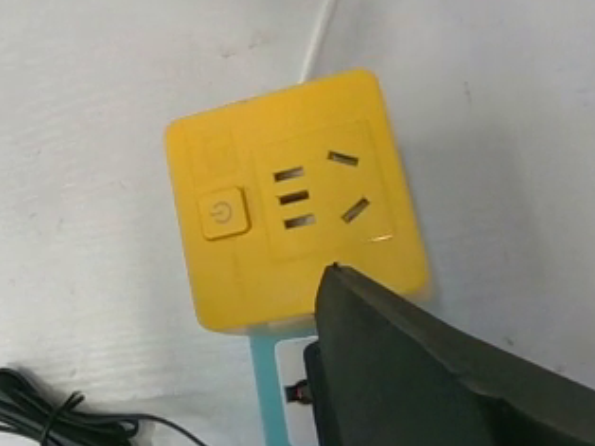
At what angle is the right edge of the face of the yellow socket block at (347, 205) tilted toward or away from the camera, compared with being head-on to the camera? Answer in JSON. {"direction": "toward", "degrees": 5}
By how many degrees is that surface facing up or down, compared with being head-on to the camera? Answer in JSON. {"direction": "up", "degrees": 11}
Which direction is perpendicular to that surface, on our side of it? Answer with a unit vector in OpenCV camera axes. [-0.15, -0.17, -0.97]
